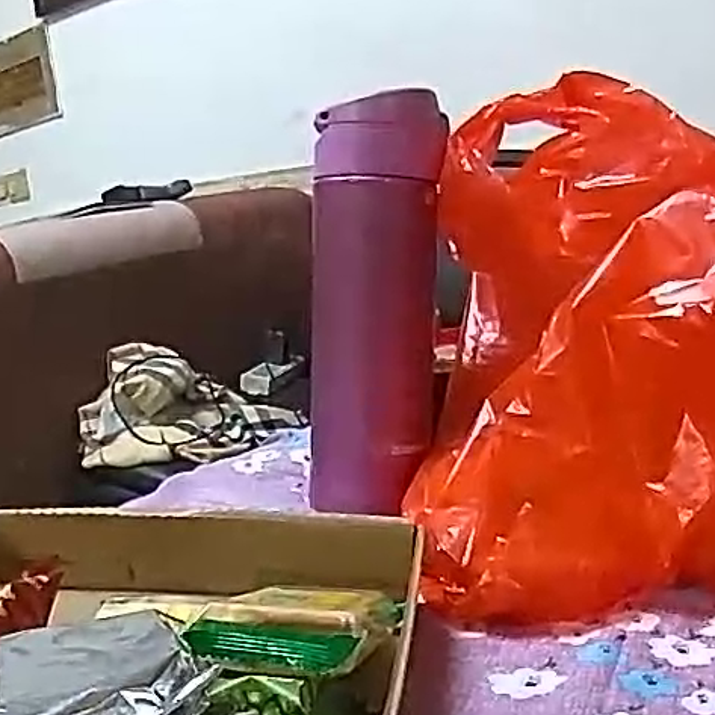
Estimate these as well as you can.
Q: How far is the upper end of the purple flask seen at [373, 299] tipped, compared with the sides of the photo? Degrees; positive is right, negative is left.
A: 1
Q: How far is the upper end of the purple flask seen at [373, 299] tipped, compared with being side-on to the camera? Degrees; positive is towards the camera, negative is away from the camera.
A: 1
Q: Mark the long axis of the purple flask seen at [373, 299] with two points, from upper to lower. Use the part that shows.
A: [373, 86] and [369, 514]
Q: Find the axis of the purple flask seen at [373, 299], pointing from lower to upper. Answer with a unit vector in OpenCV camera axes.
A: [0.02, -1.00, -0.09]
